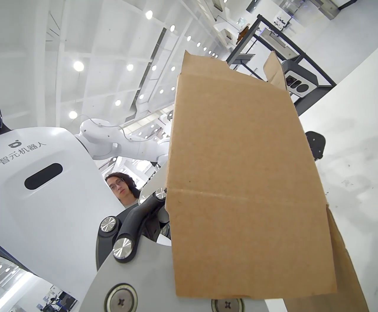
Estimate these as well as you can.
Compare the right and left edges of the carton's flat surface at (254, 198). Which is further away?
Right
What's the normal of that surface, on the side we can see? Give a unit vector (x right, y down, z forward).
(0.10, -0.36, -0.93)
